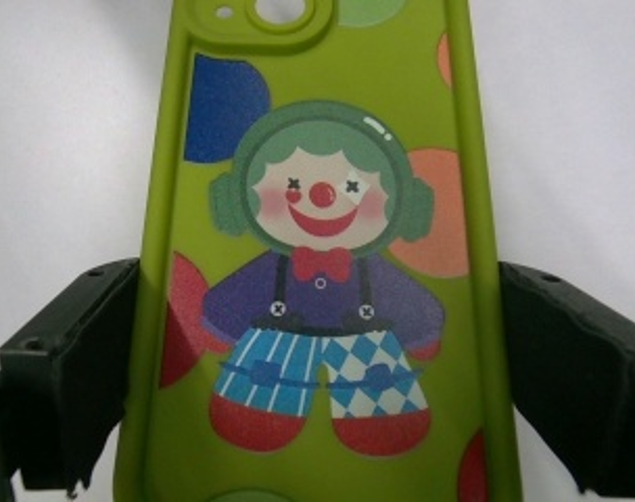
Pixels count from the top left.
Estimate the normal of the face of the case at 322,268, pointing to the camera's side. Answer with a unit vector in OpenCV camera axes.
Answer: (0.09, -0.30, -0.95)
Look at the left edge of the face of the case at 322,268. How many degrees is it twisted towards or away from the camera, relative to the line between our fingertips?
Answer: Away from the camera by 1°
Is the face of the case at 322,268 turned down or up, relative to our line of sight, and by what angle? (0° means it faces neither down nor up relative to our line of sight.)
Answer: Up by 16°
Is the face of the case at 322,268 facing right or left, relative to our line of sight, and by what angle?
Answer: Right by 6°
